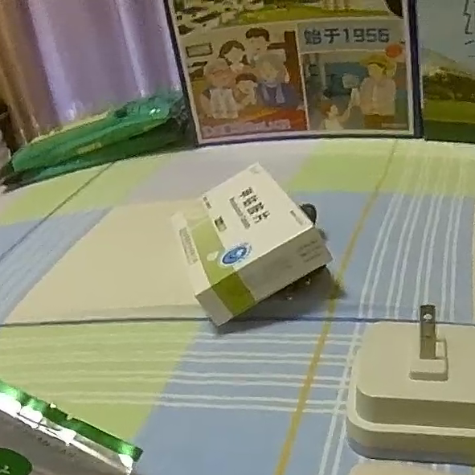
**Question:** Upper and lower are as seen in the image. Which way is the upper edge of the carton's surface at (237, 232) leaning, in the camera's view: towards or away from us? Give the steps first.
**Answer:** Normal (right, down, forward): [-0.49, -0.75, -0.44]
Result: Away.

